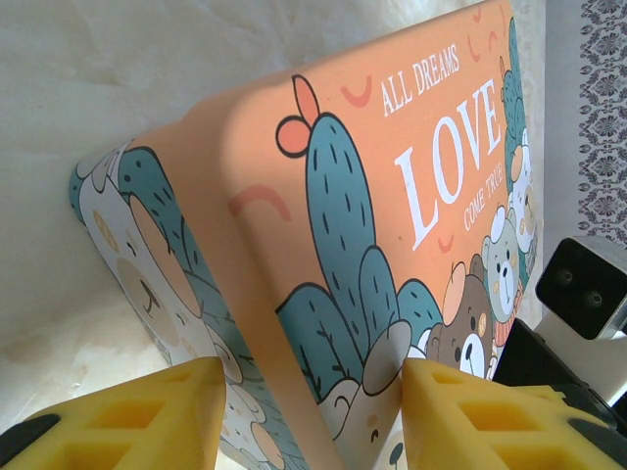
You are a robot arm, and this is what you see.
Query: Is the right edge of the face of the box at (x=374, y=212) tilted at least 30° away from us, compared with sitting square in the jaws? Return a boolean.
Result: True
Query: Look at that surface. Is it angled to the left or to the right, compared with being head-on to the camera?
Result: To the right.
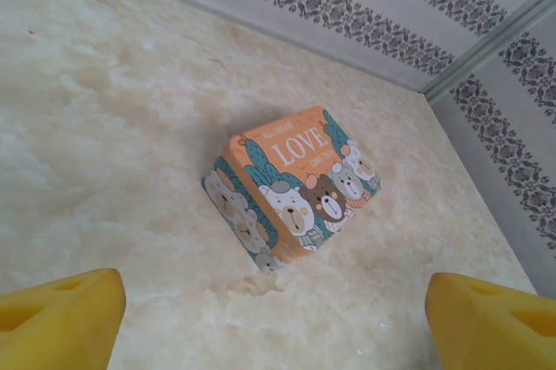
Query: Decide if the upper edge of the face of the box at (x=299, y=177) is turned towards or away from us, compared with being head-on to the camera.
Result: Away from us.
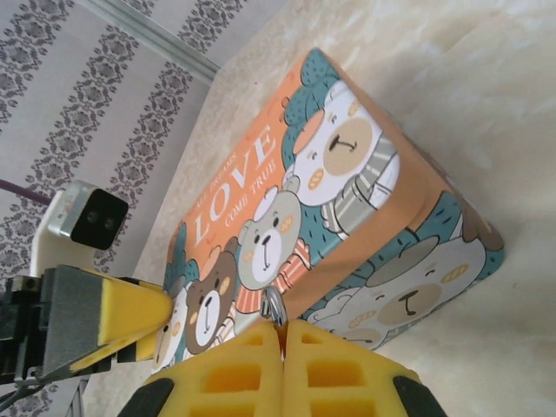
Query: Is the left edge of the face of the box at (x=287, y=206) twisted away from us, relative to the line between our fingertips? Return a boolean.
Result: True
